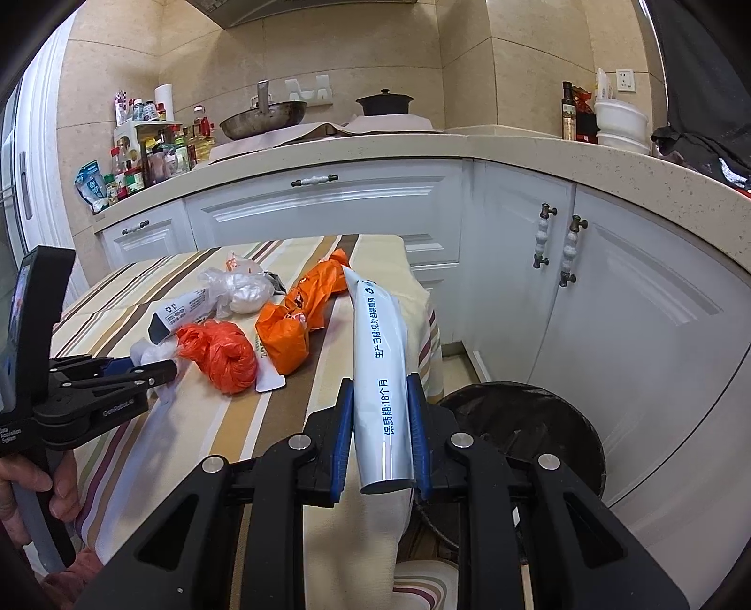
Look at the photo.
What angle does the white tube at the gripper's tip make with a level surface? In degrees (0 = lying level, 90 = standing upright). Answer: 13 degrees
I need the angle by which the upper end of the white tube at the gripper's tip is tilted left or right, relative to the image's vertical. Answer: 3 degrees left
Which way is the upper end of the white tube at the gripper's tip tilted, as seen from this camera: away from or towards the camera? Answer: away from the camera
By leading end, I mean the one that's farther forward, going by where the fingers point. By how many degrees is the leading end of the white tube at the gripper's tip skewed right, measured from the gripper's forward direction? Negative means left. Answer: -3
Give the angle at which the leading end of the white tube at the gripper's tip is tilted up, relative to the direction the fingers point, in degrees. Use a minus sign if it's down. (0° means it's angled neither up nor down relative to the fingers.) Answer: 31
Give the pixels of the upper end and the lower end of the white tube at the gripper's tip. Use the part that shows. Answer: (x=374, y=265) and (x=388, y=492)
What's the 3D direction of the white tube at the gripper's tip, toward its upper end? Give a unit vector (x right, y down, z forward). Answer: (-0.04, -0.69, 0.72)
